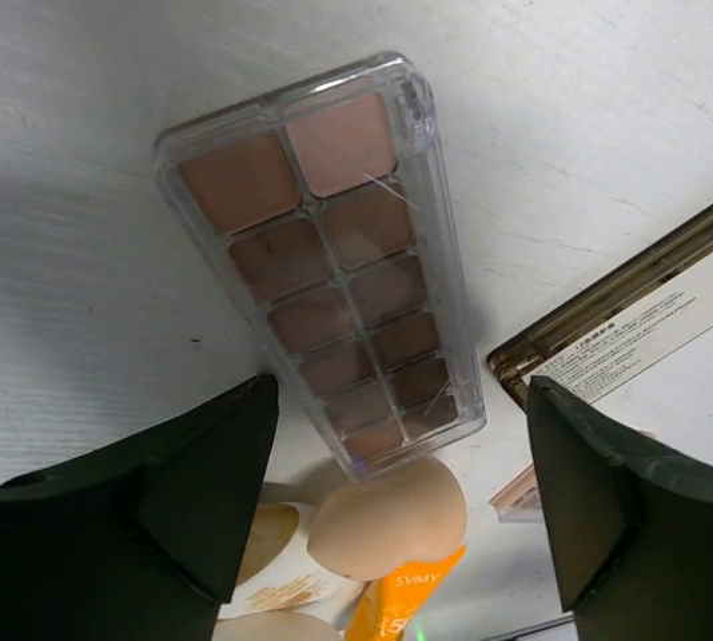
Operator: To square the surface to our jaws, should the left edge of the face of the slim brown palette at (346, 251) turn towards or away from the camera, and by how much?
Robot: Turn it 20° away from the camera.
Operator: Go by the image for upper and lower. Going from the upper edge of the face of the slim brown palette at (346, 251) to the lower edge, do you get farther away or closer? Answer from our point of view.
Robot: Farther away.
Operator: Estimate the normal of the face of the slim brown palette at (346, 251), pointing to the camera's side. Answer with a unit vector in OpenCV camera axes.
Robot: x=0.25, y=0.65, z=-0.72
